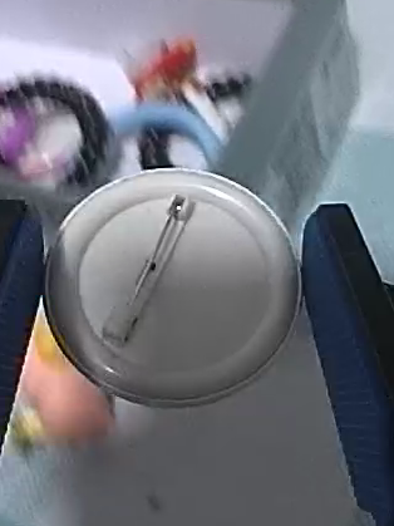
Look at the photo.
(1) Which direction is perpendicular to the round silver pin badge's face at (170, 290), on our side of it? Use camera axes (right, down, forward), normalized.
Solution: (0.01, -0.37, -0.93)
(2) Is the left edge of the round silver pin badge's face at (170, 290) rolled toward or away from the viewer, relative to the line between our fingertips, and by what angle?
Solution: 1 degree away
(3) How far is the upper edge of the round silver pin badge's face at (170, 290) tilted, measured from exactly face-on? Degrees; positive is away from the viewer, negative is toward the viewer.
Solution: 20
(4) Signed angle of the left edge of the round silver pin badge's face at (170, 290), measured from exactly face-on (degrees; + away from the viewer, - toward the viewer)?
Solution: 1
